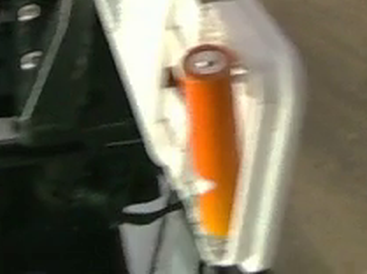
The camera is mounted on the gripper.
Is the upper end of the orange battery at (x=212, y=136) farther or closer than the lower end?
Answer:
Closer.
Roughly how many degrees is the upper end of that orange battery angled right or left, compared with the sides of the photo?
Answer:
4 deg left.
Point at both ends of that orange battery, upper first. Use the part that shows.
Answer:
(x=205, y=44) and (x=219, y=238)
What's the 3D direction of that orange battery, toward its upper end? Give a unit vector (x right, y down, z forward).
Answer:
(-0.08, -0.77, -0.63)
